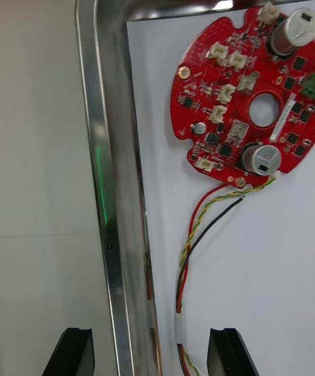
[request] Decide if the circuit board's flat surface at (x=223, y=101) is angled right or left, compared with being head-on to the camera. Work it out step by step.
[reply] Normal (right, down, forward): x=0.09, y=0.17, z=-0.98
Result: Right.
